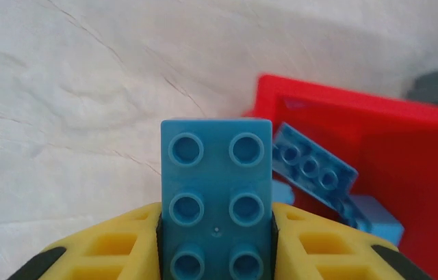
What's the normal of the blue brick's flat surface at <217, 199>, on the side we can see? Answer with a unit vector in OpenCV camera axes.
[0.01, 0.04, -1.00]
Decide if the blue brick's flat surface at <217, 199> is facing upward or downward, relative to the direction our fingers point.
upward
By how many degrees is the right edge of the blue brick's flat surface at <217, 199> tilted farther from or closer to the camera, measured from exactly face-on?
0 degrees
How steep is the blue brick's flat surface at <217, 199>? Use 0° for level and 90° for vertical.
8 degrees
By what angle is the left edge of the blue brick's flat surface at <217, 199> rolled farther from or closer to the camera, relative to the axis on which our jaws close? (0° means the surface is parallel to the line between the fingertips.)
0 degrees
